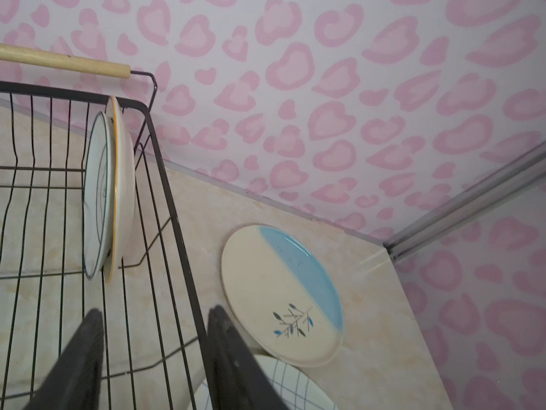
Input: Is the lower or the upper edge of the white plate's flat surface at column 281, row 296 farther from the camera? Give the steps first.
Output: Normal (right, down, forward): (0.50, -0.58, -0.64)
Result: The upper edge.
